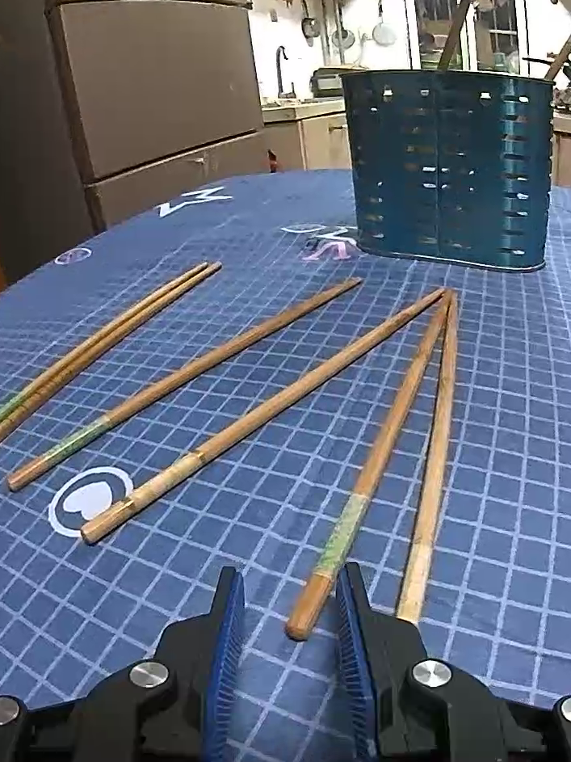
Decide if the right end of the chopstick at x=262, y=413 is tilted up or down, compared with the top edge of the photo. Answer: Up
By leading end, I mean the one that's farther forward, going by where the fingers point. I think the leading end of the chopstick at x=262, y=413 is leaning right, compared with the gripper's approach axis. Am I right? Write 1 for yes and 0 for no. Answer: 1
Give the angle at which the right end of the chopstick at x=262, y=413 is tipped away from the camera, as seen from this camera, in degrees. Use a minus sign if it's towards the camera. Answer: 36
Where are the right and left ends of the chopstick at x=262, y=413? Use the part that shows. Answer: x=445, y=291 and x=83, y=540
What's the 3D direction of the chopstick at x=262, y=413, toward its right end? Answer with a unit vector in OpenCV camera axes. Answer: (0.70, -0.46, 0.55)
